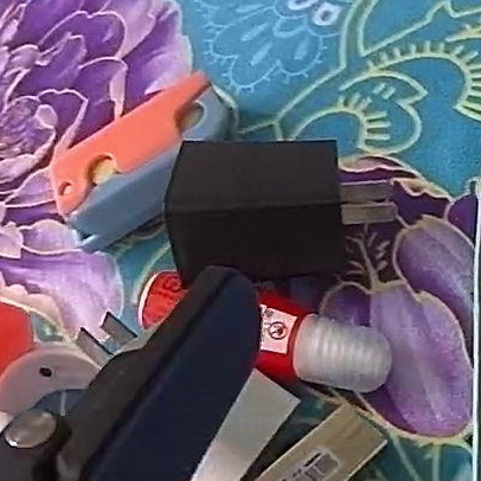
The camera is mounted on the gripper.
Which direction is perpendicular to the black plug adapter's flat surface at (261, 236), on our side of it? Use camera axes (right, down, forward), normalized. [-0.01, 0.48, -0.88]
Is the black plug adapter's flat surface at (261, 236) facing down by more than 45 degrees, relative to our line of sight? No
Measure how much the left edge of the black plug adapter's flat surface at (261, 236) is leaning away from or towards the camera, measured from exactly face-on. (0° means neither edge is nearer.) Towards the camera by 1 degree
